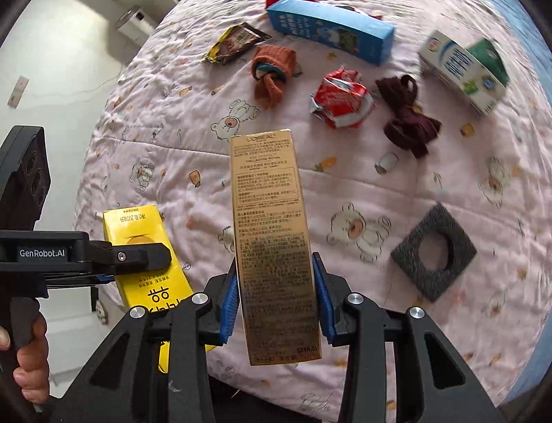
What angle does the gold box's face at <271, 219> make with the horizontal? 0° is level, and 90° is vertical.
15 deg
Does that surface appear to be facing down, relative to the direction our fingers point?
No
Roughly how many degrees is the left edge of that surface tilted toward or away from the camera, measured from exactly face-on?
Away by 4 deg
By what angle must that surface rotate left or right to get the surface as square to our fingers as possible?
Turn it right by 4 deg
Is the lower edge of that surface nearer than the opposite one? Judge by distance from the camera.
Yes
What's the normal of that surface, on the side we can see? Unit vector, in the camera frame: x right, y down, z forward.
[-0.05, -0.24, -0.97]
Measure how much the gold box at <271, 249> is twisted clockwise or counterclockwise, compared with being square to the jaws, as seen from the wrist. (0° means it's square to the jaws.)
Counterclockwise by 8 deg
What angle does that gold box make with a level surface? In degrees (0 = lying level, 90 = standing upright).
7 deg
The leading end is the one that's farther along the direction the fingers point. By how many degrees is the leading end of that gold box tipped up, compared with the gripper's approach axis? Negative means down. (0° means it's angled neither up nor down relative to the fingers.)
58
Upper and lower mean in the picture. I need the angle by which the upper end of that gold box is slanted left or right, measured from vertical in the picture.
Left by 7 deg
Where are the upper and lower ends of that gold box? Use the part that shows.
<258, 132> and <285, 364>
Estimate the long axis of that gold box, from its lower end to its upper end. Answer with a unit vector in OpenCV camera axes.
[-0.12, -0.96, 0.27]
